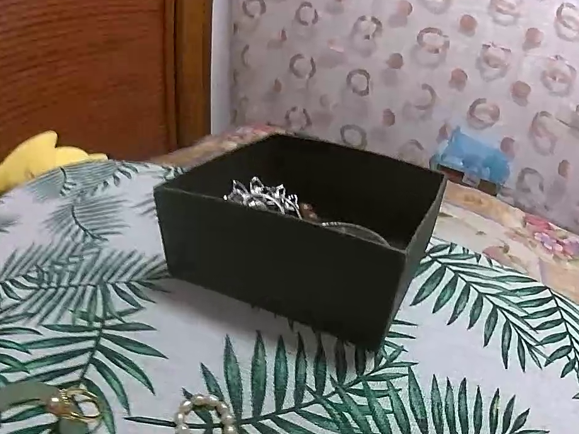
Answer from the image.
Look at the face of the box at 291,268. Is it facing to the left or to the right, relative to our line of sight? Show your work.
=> Normal (right, down, forward): (-0.46, 0.39, -0.80)
Result: to the left
